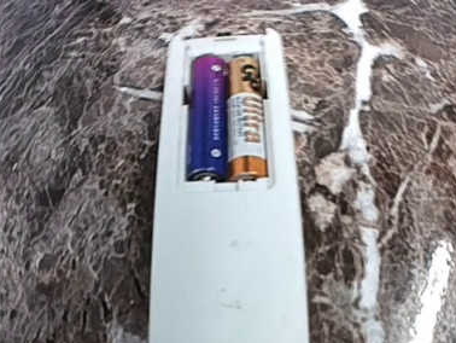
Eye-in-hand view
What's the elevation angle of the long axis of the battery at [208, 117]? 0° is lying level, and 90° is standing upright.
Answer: 1°
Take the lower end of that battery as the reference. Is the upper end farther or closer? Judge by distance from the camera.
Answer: farther
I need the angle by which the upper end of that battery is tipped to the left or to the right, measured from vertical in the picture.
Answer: 1° to the right
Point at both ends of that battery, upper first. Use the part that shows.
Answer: [209, 54] and [207, 180]
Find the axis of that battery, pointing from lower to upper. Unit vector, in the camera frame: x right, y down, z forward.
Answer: (-0.01, -0.86, 0.51)
